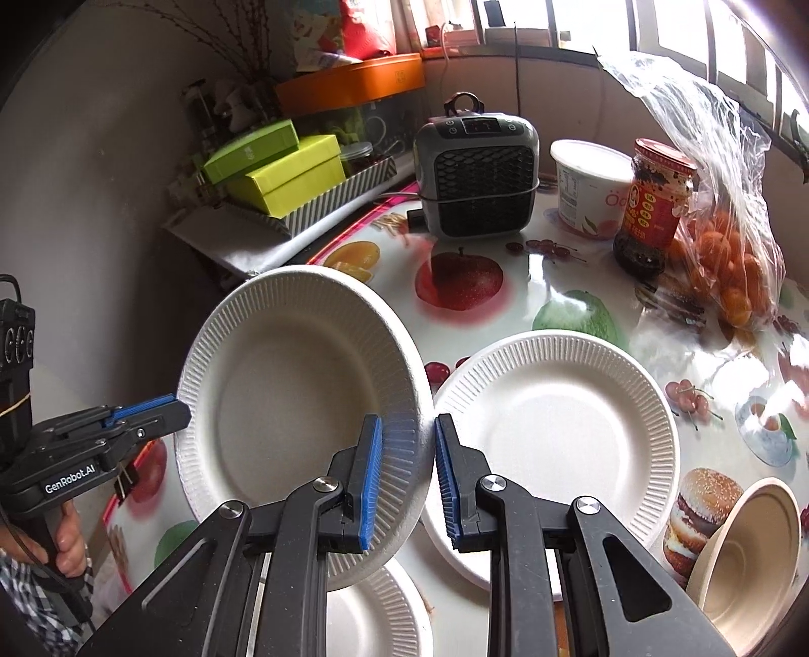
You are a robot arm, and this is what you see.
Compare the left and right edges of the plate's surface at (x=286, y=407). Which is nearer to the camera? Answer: The right edge.
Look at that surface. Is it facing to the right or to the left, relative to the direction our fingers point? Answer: To the left.
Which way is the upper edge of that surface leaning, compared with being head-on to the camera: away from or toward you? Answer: Away from me.
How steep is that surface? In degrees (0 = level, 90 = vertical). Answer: 19°.
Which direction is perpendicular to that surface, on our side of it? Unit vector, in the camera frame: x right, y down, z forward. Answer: (-0.26, -0.35, -0.90)
